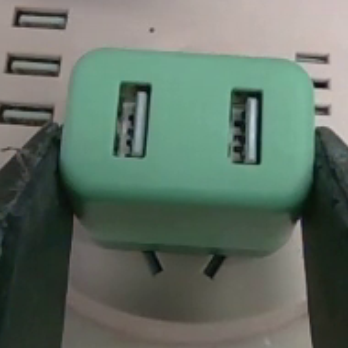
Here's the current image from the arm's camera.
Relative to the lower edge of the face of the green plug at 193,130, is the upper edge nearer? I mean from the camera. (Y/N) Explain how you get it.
Normal (right, down, forward): [-0.01, -0.24, -0.97]
Result: N
